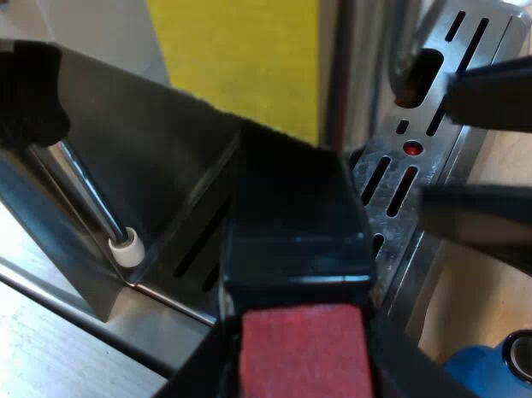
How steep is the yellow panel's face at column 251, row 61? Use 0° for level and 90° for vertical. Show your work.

Normal (right, down, forward): [-0.41, 0.72, -0.56]
Up: [-0.07, -0.59, -0.81]
Result: 87 degrees

